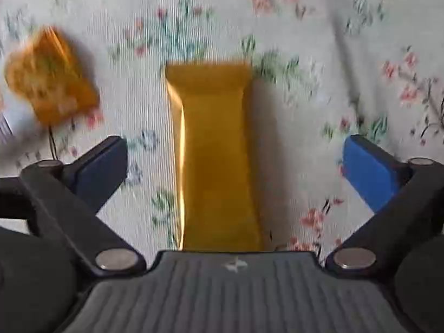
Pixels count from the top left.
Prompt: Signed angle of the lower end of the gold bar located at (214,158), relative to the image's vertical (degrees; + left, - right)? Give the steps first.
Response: Ends: lower (221,254); upper (208,61)
Result: -4

